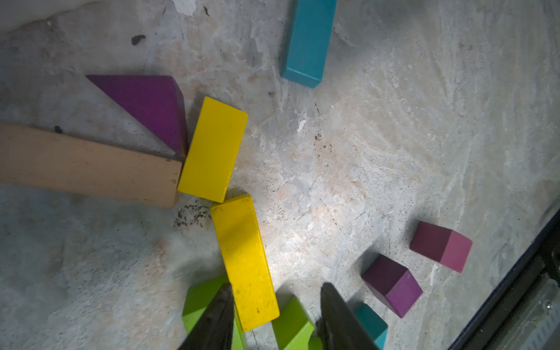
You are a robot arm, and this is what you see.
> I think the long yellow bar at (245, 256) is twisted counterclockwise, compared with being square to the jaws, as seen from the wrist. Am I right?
Yes
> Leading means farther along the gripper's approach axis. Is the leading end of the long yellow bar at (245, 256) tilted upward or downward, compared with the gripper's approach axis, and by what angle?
70° up
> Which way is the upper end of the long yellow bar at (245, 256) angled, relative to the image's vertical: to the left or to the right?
Left
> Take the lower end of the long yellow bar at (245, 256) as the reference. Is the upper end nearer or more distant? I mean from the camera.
Nearer
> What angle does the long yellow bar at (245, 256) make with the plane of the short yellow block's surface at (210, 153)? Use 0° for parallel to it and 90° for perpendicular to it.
1°
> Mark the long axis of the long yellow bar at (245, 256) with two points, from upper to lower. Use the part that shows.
(231, 198) and (261, 325)
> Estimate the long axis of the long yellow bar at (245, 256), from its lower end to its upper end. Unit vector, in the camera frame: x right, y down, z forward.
[-0.21, -0.97, -0.10]
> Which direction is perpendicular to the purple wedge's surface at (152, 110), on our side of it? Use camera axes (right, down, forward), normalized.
[0.24, 0.11, -0.96]
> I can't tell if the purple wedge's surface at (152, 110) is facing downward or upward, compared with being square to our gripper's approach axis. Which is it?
Up
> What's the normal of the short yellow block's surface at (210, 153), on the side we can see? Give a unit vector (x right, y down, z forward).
[0.27, 0.05, -0.96]
